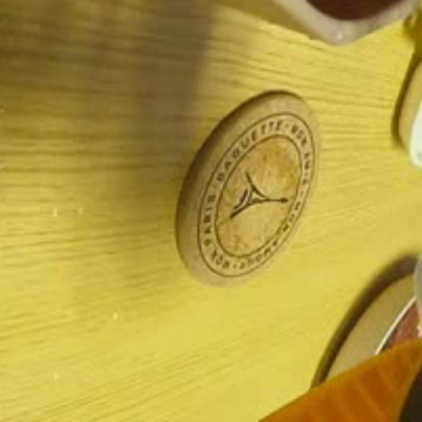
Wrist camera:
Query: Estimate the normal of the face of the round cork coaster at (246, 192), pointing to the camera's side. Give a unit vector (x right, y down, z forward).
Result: [0.69, 0.28, -0.67]
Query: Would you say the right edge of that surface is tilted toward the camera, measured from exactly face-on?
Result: no
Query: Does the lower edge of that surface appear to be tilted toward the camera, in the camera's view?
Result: no
